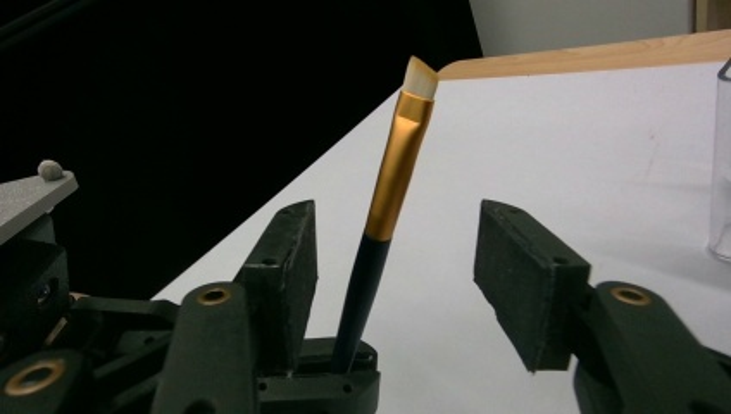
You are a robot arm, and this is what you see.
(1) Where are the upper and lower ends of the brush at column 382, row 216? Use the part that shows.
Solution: column 427, row 60 and column 338, row 373
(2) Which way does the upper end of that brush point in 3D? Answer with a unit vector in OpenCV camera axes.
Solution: x=0.22, y=-0.85, z=-0.48
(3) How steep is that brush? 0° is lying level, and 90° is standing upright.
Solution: 50°.
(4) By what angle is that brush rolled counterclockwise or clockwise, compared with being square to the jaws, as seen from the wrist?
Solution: 12° clockwise.
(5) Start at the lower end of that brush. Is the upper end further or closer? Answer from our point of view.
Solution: Closer.
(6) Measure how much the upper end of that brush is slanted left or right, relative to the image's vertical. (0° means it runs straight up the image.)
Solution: 16° right.
